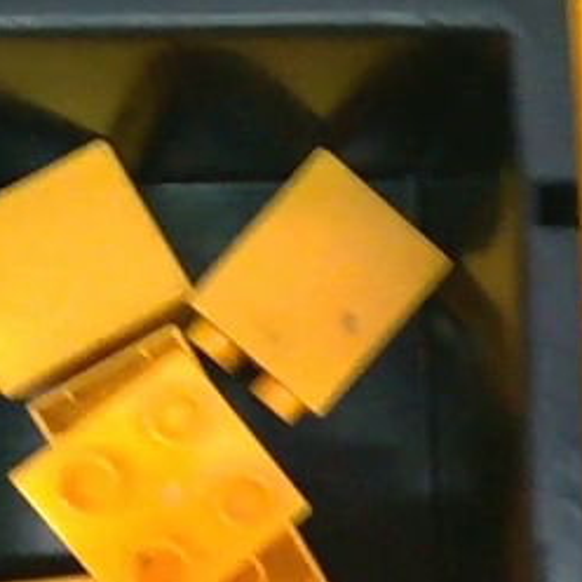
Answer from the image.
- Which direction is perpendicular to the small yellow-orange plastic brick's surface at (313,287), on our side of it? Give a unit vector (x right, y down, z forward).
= [0.02, -0.14, -0.99]
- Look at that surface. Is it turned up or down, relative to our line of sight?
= Up.
